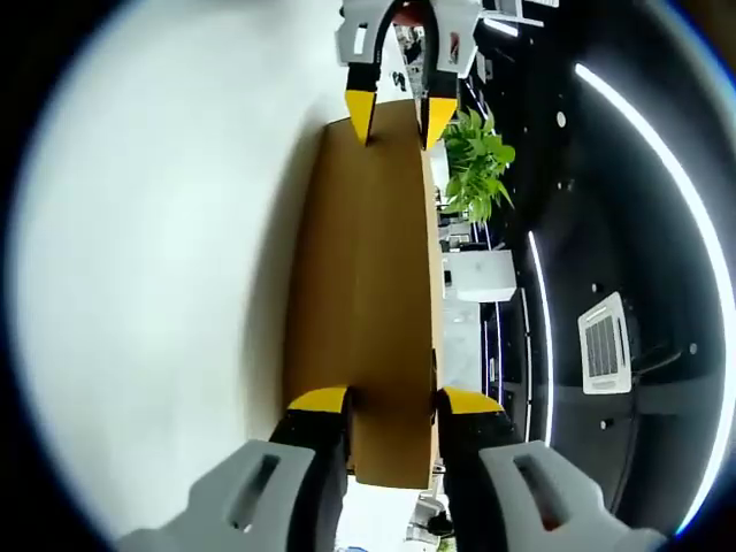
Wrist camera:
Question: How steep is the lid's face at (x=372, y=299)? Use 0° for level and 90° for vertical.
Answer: 89 degrees

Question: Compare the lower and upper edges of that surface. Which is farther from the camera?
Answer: Upper

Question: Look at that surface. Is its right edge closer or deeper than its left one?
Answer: Closer

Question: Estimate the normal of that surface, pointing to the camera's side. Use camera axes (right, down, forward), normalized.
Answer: x=-0.36, y=-0.34, z=-0.87

